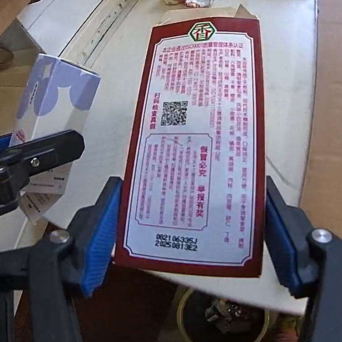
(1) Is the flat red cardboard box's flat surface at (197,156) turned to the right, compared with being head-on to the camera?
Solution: nope
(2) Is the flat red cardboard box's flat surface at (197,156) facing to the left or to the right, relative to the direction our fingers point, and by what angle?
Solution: left by 15 degrees
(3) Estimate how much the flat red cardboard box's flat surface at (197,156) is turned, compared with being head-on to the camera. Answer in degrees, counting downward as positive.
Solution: -14
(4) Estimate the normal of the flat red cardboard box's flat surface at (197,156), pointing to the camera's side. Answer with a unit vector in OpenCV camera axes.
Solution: [-0.26, -0.19, -0.95]
